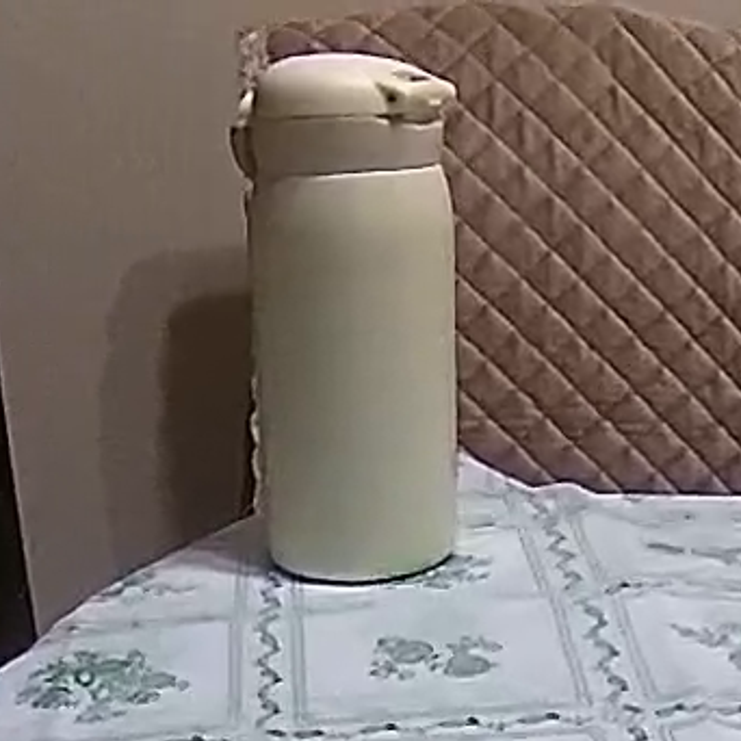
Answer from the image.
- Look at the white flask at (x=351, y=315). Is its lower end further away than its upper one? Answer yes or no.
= yes
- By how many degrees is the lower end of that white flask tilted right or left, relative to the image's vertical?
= 2 degrees right
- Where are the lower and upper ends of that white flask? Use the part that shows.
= (x=361, y=581) and (x=343, y=54)
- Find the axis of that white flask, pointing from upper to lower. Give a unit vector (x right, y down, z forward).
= [0.04, 0.97, 0.23]
